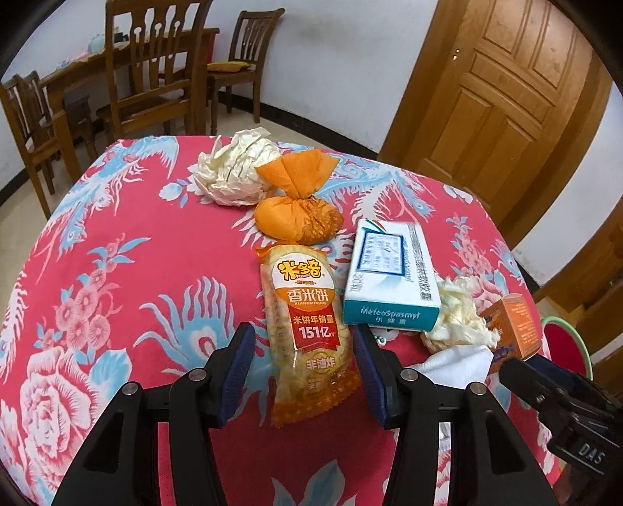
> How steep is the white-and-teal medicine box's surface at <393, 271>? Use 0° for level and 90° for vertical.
19°
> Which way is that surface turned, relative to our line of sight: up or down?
Up
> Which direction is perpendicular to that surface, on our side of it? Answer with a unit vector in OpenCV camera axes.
(-0.02, -0.80, -0.60)
